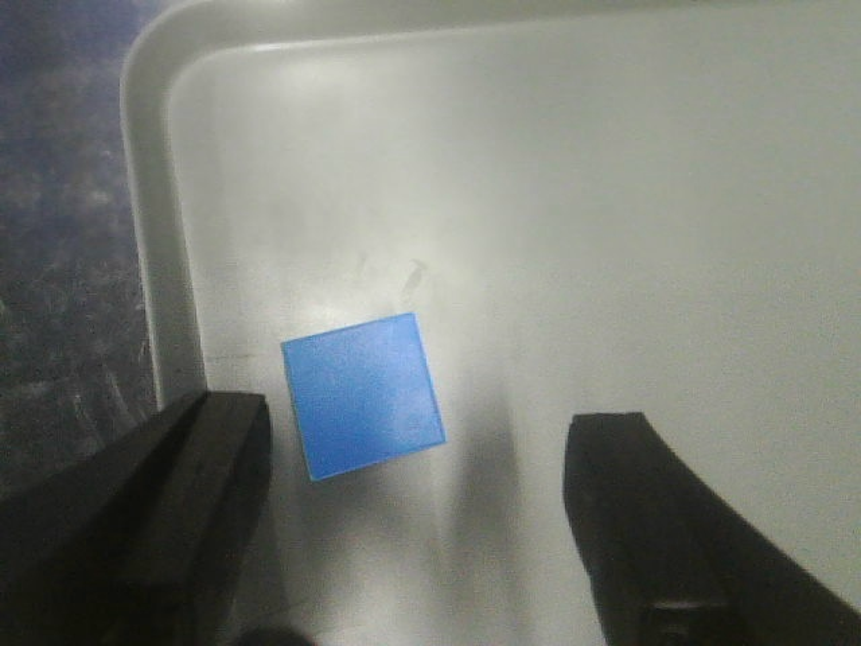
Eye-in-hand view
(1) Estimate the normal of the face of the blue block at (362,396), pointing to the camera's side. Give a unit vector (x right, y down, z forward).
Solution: [0.15, -0.11, -0.98]
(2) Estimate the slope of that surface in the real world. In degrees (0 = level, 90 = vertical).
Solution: 1 degree.
